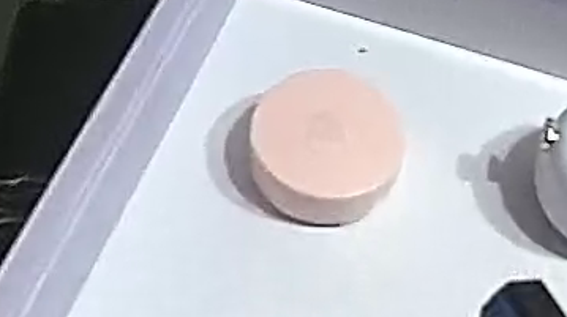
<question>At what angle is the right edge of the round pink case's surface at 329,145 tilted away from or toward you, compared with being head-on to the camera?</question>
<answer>away by 8 deg</answer>
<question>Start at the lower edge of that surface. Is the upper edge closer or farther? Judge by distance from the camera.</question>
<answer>farther</answer>
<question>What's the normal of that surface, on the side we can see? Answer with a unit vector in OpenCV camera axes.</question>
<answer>[0.09, -0.50, -0.86]</answer>
